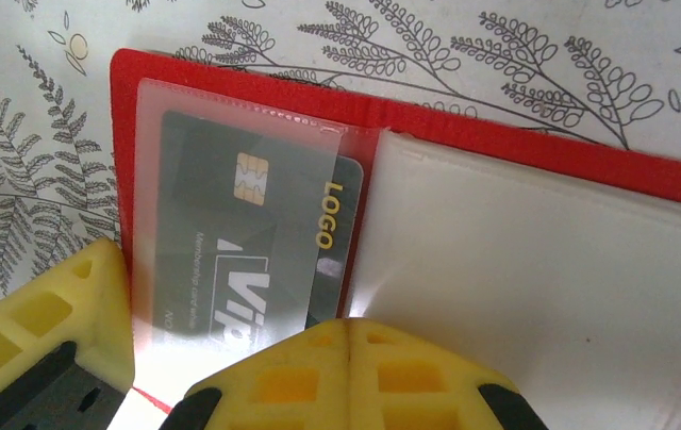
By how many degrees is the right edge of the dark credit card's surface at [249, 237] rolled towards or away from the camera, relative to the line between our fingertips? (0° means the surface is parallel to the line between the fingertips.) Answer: 23° towards the camera
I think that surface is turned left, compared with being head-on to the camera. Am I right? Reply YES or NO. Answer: YES
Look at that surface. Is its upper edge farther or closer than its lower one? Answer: closer
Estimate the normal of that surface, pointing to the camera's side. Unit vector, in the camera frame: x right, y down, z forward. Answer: [-0.39, 0.29, -0.87]
